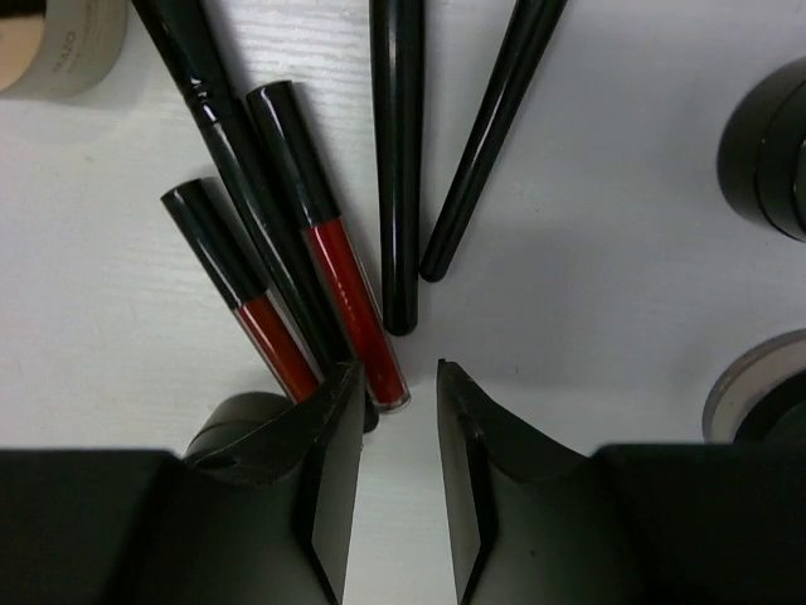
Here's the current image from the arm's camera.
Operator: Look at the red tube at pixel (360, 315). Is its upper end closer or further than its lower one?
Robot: closer
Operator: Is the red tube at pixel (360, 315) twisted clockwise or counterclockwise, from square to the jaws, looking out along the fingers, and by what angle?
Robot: 22° CCW
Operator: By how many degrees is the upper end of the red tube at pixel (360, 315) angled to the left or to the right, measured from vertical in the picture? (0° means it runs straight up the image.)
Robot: 23° left
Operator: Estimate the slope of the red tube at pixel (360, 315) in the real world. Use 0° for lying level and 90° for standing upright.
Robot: 1°
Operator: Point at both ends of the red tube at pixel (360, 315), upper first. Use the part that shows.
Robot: (320, 223) and (399, 407)
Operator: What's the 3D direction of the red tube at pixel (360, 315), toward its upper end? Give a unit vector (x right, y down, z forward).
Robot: x=-0.34, y=-0.87, z=-0.35
